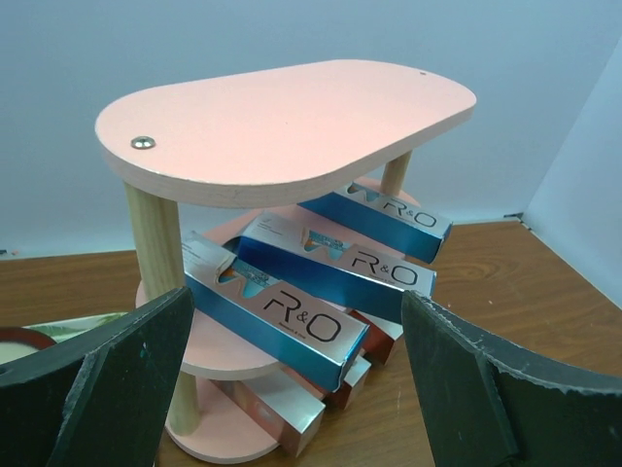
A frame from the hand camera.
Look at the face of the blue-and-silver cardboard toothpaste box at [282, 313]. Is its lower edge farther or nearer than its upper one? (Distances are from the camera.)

nearer

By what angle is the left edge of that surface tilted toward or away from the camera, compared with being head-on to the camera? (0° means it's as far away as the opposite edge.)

6 degrees toward the camera

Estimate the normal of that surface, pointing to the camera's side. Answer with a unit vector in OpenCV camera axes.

(0.13, -0.79, -0.60)

